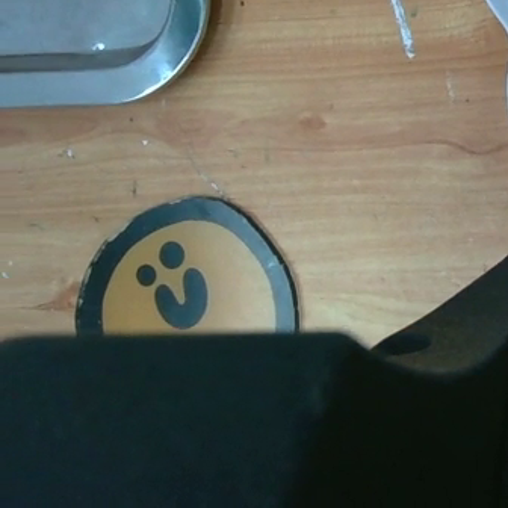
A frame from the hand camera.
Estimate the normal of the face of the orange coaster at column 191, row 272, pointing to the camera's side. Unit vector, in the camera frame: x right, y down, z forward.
x=-0.58, y=0.15, z=-0.80

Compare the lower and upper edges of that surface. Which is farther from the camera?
Lower

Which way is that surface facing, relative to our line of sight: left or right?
Left

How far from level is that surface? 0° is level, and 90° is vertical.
1°

